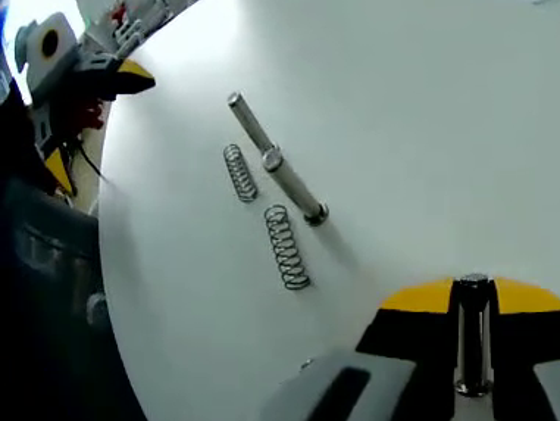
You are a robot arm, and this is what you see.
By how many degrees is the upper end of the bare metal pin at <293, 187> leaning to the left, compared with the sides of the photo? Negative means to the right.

39

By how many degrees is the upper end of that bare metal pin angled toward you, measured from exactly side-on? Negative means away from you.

49

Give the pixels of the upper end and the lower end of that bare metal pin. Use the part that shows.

<266, 151> and <323, 222>

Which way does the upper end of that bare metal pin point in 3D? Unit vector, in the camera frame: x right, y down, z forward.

(-0.48, -0.45, -0.75)

